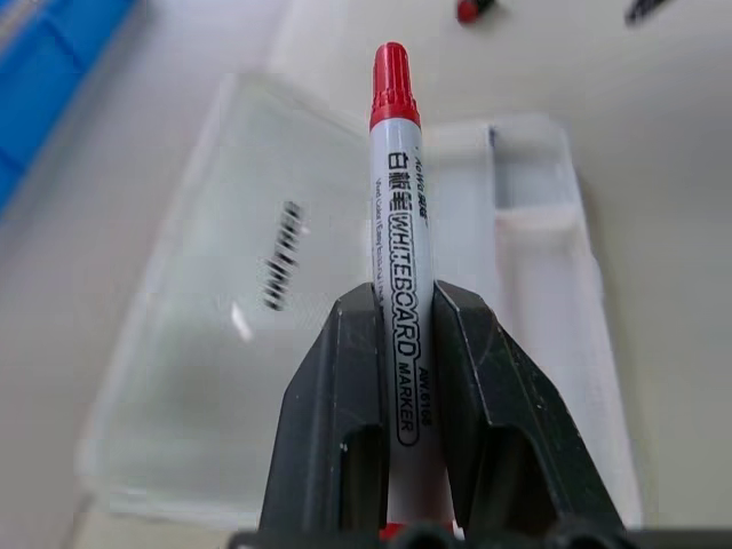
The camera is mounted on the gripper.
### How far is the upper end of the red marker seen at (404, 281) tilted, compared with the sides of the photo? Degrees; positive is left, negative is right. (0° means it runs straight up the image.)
3

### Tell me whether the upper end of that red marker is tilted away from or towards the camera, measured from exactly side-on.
Away

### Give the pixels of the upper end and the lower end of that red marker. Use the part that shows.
(389, 42) and (418, 523)

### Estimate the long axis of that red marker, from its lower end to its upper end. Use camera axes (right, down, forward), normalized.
(-0.01, -0.87, 0.49)

